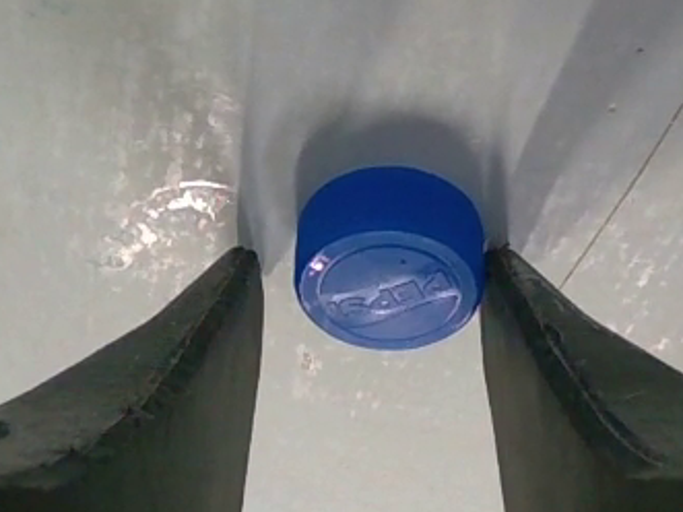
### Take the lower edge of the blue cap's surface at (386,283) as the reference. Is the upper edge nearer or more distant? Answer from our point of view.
nearer

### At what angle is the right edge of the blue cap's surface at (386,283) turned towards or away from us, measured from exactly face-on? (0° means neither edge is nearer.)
away by 3°

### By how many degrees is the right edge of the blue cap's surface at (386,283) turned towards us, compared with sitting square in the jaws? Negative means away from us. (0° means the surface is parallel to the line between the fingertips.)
-2

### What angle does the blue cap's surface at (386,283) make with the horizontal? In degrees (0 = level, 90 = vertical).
4°

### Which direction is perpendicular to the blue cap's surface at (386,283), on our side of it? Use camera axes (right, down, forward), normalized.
(0.00, 0.69, -0.73)

